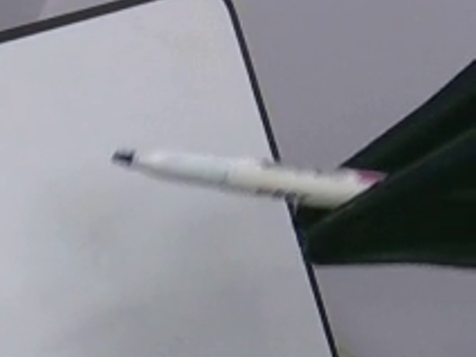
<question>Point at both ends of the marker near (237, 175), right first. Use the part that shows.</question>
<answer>(376, 196) and (113, 156)</answer>
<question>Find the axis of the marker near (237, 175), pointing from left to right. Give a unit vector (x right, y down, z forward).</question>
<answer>x=0.90, y=0.21, z=0.37</answer>
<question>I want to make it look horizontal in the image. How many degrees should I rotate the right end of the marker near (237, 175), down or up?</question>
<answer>Turn it 9° up</answer>
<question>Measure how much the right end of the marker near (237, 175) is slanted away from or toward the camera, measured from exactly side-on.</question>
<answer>22° away</answer>
